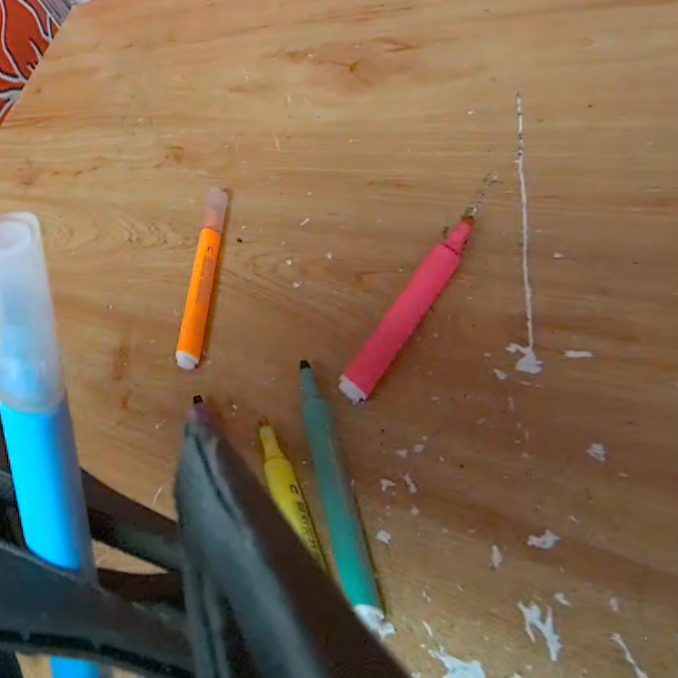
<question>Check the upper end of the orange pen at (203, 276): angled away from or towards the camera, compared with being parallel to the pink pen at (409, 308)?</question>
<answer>away</answer>
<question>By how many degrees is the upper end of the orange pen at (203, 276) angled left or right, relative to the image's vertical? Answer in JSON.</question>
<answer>{"direction": "right", "degrees": 11}</answer>
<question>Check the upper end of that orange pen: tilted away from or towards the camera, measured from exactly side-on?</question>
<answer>away</answer>
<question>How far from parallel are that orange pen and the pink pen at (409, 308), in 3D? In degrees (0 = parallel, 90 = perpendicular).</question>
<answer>33°</answer>
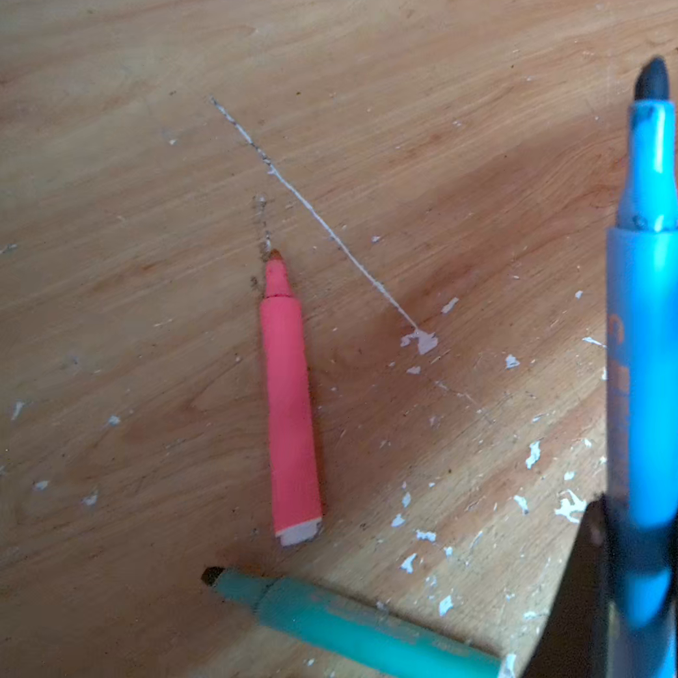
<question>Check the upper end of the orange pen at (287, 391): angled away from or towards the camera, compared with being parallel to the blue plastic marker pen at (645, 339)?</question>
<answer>away</answer>
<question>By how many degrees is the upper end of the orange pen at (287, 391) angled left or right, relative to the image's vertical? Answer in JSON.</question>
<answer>{"direction": "left", "degrees": 4}</answer>
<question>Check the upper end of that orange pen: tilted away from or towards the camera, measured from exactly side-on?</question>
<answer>away</answer>
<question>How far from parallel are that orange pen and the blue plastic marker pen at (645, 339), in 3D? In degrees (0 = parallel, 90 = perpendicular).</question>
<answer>33°</answer>
